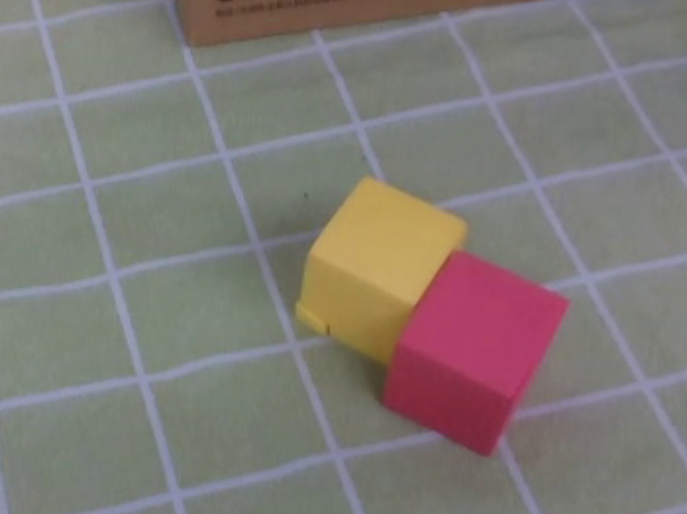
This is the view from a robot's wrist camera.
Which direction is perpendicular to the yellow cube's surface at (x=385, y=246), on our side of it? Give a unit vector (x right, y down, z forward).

x=0.08, y=-0.58, z=-0.81

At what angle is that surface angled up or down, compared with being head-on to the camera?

36° up.

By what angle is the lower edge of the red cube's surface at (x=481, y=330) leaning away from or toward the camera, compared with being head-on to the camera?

32° toward.

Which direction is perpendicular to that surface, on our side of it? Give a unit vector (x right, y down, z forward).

x=0.10, y=-0.58, z=-0.81

